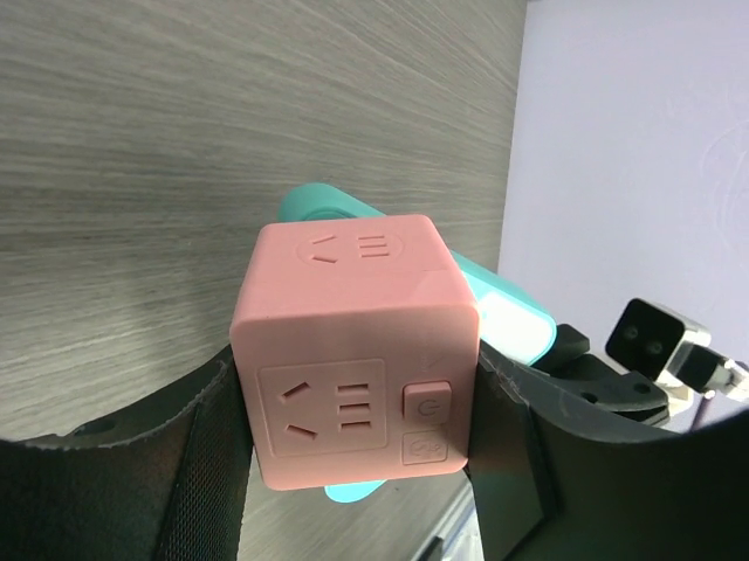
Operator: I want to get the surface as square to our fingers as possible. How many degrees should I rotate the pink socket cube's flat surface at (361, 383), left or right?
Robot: turn it left by 6°
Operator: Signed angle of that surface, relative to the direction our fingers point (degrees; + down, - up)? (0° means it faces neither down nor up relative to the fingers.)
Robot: -25
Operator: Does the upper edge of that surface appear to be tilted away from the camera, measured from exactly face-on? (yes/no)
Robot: no
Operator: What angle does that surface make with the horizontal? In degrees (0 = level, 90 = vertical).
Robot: 53°
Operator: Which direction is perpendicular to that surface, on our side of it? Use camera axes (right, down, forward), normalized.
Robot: (0.10, 0.42, -0.90)
